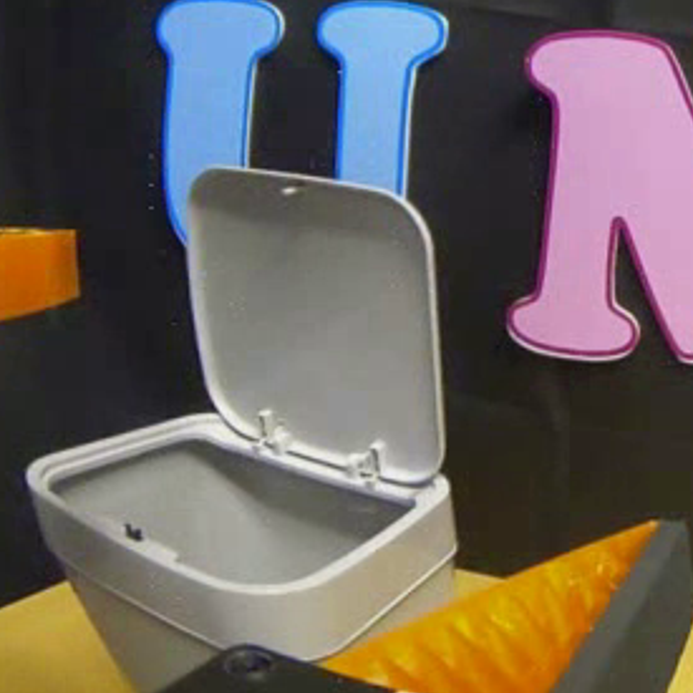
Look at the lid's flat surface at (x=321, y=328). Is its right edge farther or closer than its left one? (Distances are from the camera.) closer
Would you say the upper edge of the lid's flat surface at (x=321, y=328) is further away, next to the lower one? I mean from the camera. no
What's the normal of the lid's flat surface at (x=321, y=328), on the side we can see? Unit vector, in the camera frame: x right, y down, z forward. (-0.60, 0.27, -0.75)
